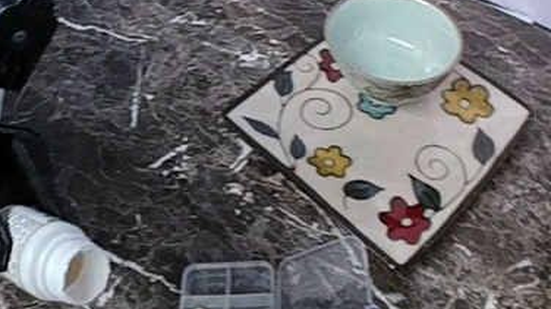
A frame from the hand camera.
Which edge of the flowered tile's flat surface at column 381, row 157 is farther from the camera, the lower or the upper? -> Upper.
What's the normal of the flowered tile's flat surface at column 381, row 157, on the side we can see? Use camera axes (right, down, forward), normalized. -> [-0.03, -0.64, -0.77]
